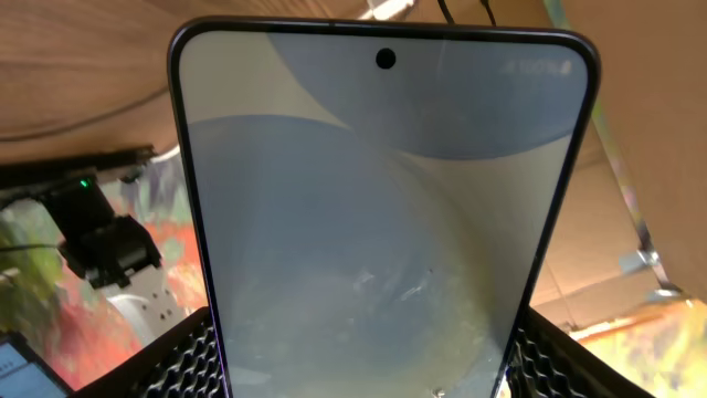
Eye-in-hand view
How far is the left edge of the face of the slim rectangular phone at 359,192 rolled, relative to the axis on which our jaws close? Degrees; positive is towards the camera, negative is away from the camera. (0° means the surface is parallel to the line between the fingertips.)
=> -3
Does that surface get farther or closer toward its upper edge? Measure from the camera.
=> closer
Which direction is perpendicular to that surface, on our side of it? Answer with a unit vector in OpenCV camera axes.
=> (-0.05, 0.40, -0.91)
